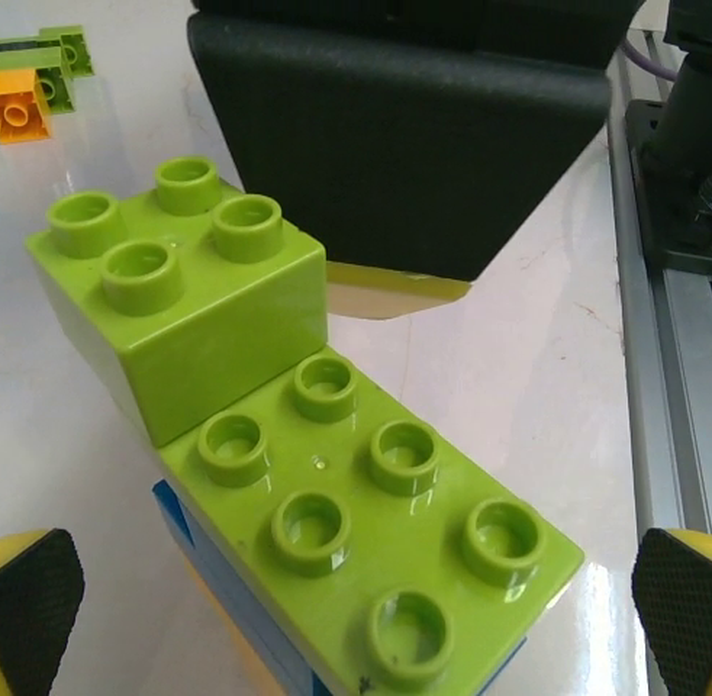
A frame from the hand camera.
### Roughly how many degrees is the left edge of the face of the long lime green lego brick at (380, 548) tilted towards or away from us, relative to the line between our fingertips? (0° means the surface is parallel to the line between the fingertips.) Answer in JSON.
{"direction": "towards", "degrees": 1}

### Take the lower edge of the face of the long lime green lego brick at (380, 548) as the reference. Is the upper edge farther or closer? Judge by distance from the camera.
Farther.

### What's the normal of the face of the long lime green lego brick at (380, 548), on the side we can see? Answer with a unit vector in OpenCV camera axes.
[0.01, -0.68, -0.74]

